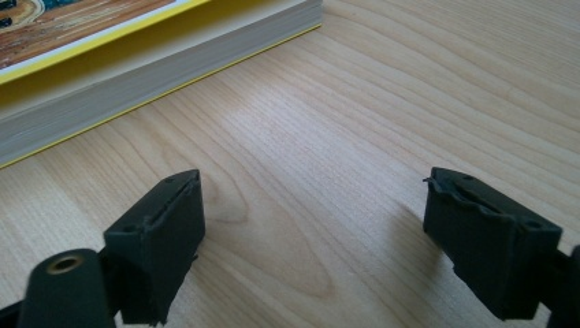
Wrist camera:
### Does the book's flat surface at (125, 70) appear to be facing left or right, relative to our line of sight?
right

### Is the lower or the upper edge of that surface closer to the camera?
upper

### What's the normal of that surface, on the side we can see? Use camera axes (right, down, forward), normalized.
(0.57, 0.69, -0.45)

